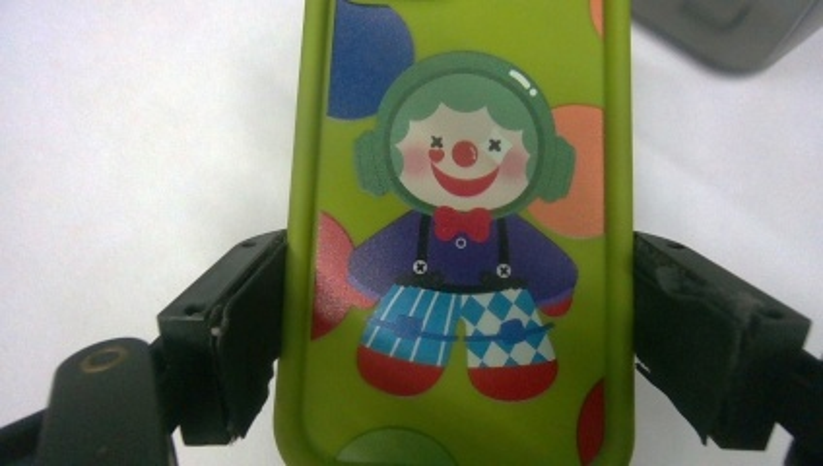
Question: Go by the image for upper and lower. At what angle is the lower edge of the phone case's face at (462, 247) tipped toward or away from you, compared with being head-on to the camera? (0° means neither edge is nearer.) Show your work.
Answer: Normal (right, down, forward): (-0.02, -0.09, -1.00)
Result: Toward by 3°.

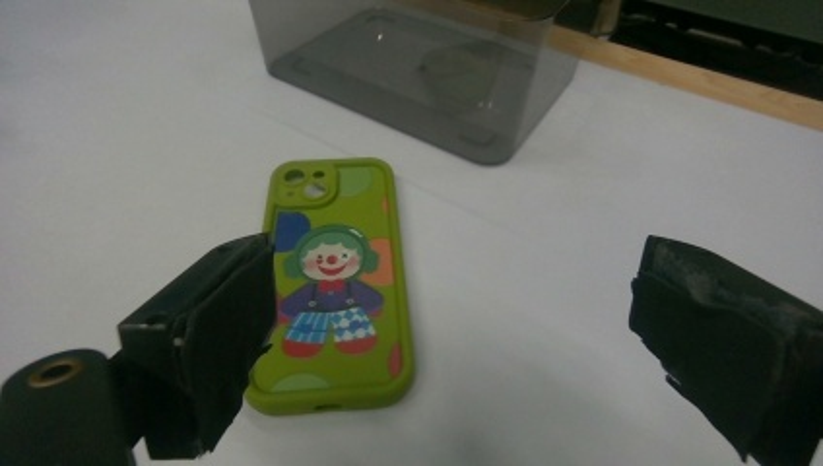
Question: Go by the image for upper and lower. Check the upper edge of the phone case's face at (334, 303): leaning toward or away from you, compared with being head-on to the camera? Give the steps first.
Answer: Normal (right, down, forward): (0.04, -0.65, -0.76)
Result: Away.

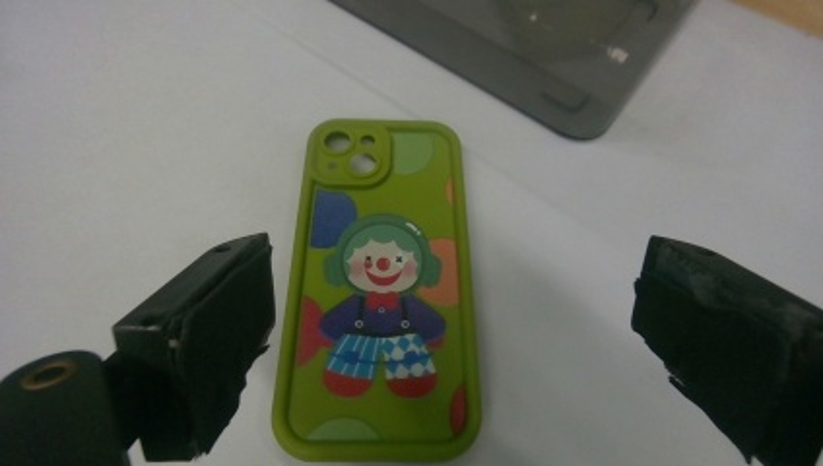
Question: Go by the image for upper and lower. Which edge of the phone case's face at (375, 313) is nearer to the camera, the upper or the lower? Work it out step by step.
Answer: Normal (right, down, forward): (0.05, -0.46, -0.88)
Result: Lower.

